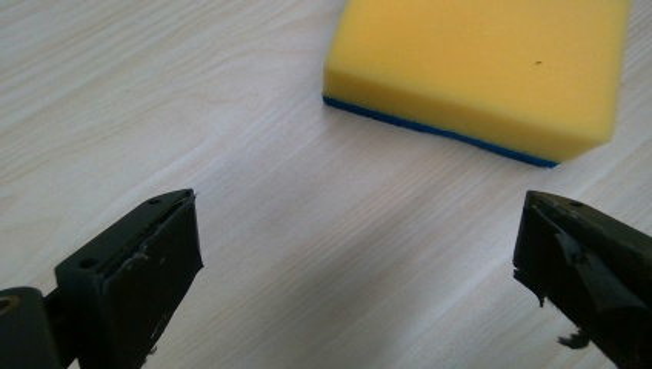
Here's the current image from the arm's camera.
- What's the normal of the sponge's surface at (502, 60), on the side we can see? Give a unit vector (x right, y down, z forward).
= x=0.00, y=-0.21, z=-0.98
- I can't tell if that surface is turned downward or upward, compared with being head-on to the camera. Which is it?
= Up.
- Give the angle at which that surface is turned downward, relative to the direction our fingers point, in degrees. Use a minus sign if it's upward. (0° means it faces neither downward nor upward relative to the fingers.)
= -30
